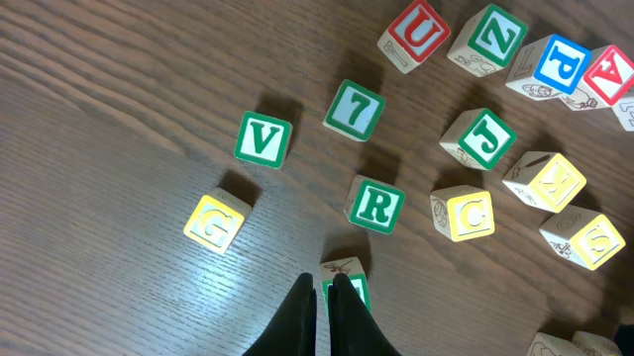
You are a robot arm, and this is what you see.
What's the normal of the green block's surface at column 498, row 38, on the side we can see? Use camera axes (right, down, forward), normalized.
[0.02, 0.12, -0.99]
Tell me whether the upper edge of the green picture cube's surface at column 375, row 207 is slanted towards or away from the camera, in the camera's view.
Towards the camera.
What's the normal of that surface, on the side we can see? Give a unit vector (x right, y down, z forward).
[0.03, 0.11, -0.99]
